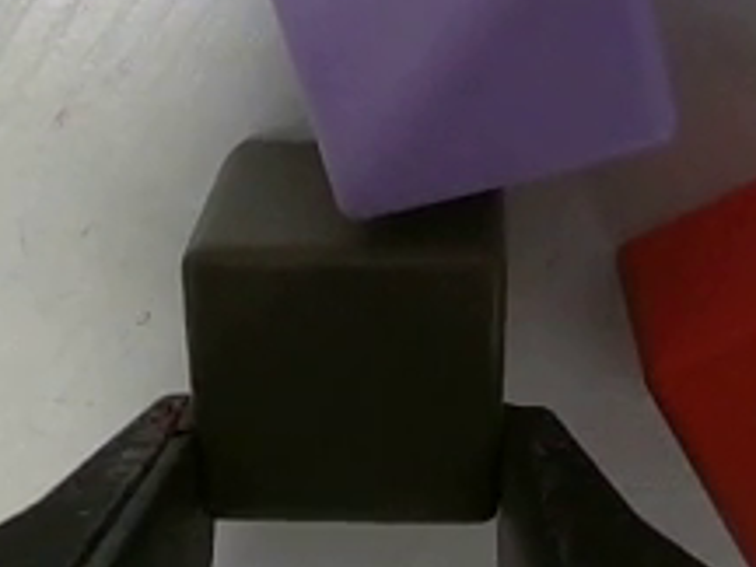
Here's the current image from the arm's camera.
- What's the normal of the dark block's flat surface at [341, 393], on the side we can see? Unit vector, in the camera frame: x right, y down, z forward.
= x=-0.07, y=0.44, z=-0.89
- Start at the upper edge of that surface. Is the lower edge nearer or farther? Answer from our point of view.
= farther
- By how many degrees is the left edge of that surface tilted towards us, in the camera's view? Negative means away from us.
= -6
